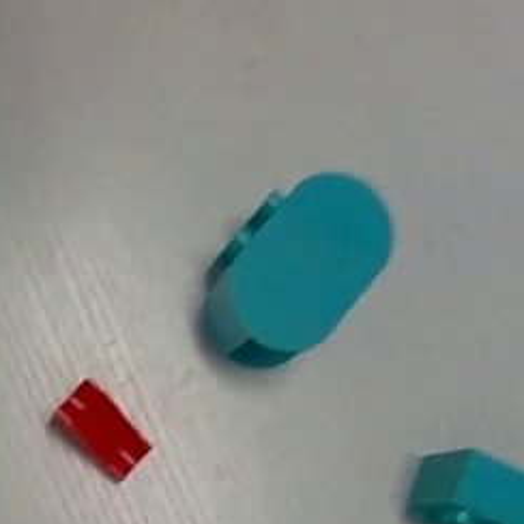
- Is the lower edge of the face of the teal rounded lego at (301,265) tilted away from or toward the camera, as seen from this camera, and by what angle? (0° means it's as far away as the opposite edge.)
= 17° toward the camera.
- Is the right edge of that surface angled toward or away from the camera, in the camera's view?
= Away from the camera.
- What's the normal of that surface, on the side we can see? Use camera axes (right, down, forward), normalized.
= x=0.29, y=-0.29, z=-0.91
